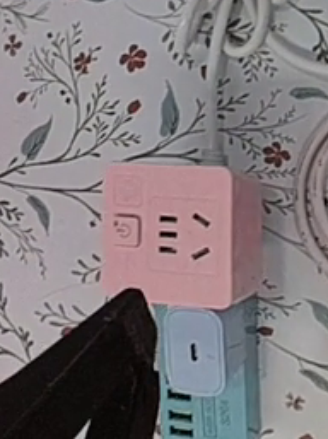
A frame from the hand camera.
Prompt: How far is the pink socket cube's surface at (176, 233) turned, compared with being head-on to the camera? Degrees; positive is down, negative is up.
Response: 2

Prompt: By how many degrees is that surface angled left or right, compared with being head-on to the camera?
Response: 19° left.

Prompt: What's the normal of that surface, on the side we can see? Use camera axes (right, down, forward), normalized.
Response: x=-0.35, y=0.02, z=-0.94

